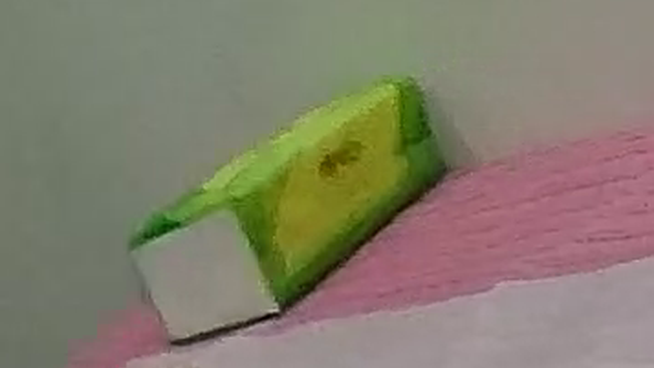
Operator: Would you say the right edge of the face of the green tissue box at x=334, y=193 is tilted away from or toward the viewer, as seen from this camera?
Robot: Away from the viewer.
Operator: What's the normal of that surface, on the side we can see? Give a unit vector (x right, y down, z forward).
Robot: [0.65, -0.18, -0.73]
